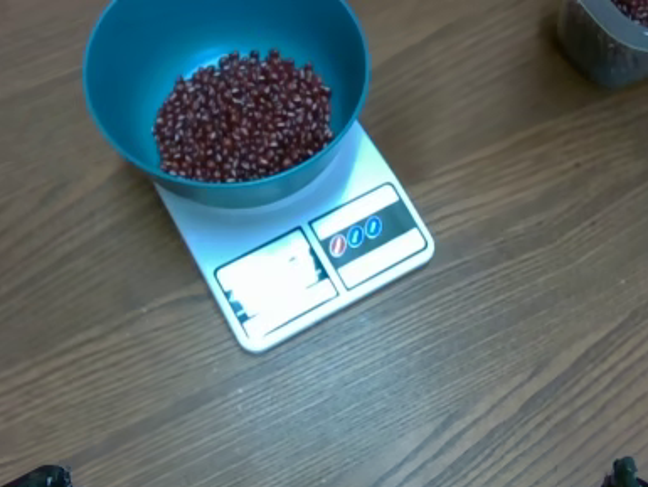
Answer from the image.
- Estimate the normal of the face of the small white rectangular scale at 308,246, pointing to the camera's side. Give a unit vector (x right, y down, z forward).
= (0.06, -0.31, -0.95)
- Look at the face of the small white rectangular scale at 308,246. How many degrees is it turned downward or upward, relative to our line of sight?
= upward by 18 degrees
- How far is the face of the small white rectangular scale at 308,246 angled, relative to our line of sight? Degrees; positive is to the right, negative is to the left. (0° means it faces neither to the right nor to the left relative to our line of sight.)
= 2
